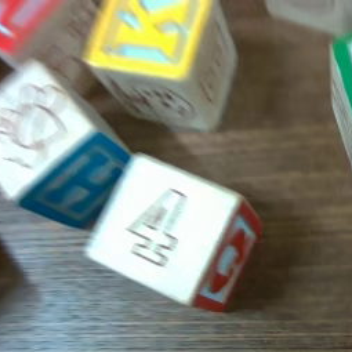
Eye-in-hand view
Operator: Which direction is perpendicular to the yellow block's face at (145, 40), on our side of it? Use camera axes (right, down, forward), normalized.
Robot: (-0.27, -0.35, -0.90)
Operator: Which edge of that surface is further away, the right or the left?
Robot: left
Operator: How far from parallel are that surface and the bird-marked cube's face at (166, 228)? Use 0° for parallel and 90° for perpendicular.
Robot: 6 deg
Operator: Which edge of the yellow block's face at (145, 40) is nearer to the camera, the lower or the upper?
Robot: lower
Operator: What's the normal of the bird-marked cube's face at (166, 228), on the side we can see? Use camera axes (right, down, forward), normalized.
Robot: (-0.36, -0.30, -0.88)
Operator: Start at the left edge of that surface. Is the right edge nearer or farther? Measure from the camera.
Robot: nearer
